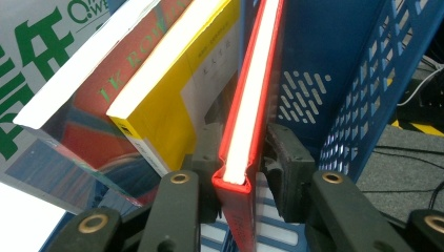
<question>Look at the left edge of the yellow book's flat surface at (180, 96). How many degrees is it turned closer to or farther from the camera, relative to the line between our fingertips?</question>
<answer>62° closer to the camera.</answer>
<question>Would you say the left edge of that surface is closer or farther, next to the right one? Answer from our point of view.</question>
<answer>Closer.</answer>
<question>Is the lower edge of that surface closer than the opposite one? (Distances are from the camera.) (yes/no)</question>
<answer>No.</answer>
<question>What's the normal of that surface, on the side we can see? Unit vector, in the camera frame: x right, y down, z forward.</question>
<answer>(0.88, 0.29, -0.37)</answer>
